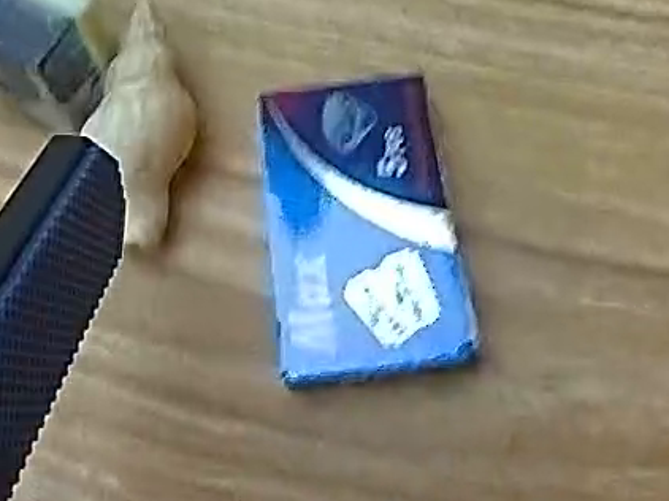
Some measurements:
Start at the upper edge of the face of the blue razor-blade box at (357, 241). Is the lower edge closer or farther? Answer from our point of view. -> closer
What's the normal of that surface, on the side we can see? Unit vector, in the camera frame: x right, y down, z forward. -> [-0.10, -0.38, -0.92]
